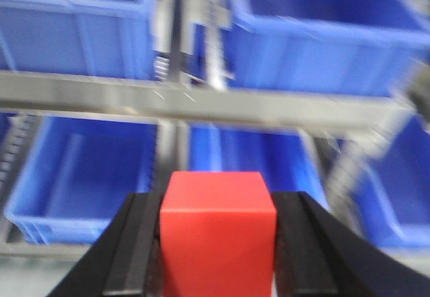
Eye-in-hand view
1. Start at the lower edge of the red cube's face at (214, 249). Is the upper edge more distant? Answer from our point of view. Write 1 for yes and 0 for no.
0
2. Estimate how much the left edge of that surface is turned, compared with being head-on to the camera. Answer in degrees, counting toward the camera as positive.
4
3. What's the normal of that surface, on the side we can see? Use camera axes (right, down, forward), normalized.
x=0.06, y=0.37, z=-0.93
